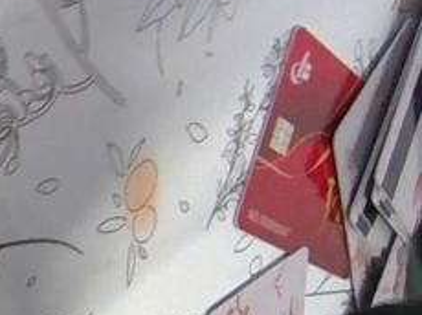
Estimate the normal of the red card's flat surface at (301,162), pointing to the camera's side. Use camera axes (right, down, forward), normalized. [0.90, 0.12, -0.41]
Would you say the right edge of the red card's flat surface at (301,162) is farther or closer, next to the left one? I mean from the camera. farther
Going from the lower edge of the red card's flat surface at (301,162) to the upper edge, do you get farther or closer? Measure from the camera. closer
